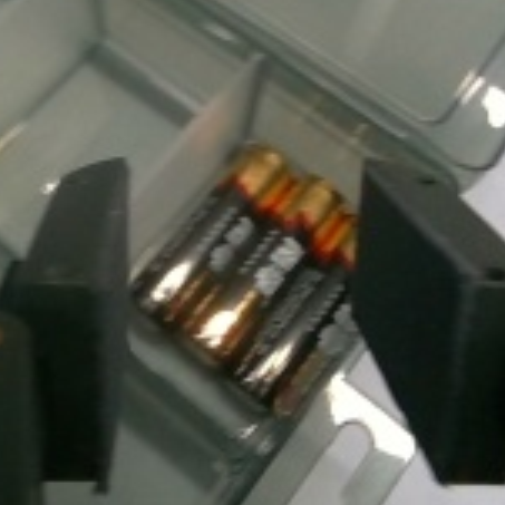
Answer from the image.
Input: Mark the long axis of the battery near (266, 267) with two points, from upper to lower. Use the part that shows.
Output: (329, 185) and (203, 349)
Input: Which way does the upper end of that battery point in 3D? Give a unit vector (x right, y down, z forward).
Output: x=0.60, y=-0.77, z=0.23
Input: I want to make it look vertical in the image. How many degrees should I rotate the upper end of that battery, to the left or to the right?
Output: turn it 38 degrees left
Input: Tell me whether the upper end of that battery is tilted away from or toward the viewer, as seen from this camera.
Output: away
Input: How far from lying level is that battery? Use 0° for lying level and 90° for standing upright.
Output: 3 degrees
